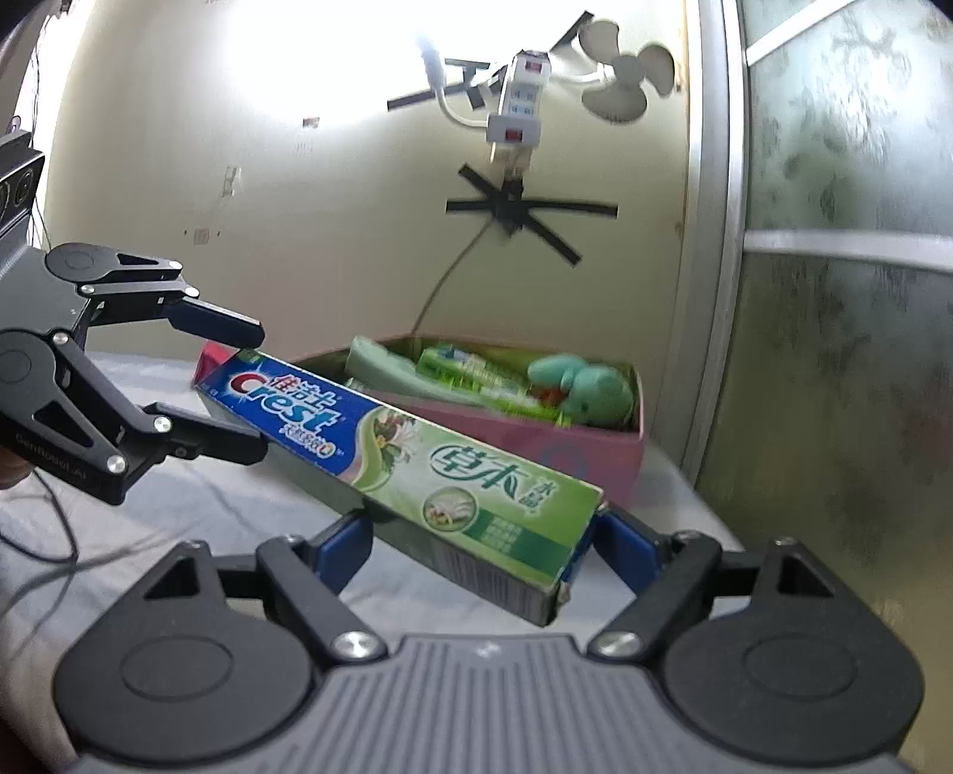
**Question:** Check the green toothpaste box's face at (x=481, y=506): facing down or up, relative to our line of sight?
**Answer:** up

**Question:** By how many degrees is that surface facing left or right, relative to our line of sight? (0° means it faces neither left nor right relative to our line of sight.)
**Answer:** 7 degrees left

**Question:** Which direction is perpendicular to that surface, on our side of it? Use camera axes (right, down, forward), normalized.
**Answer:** [-0.11, -0.72, -0.69]

